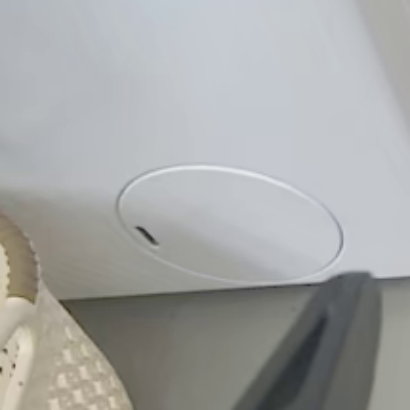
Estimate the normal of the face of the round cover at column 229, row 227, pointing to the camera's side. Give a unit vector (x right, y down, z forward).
x=-0.21, y=0.83, z=-0.52
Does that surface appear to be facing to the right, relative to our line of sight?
no
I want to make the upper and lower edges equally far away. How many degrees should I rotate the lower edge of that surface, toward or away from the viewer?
turn it 59 degrees toward the viewer
